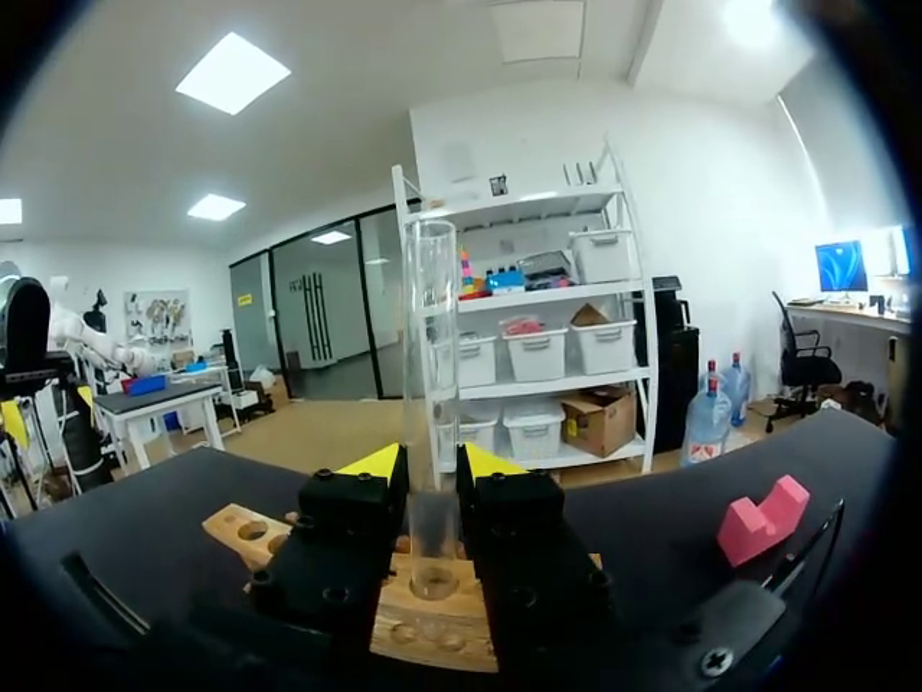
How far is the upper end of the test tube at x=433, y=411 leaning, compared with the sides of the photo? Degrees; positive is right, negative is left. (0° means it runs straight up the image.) 0
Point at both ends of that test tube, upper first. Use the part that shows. x=433, y=219 and x=435, y=599
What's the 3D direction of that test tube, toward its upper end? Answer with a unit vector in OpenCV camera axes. x=-0.01, y=-0.99, z=0.12
